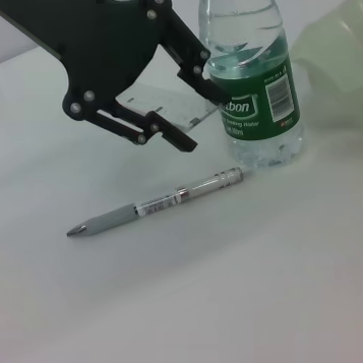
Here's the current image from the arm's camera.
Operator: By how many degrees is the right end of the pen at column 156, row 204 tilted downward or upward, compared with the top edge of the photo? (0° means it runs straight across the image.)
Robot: Up by 20 degrees
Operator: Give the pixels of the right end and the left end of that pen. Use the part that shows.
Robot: column 243, row 173 and column 67, row 236
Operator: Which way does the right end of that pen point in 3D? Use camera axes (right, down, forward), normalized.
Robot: x=0.94, y=-0.33, z=0.03
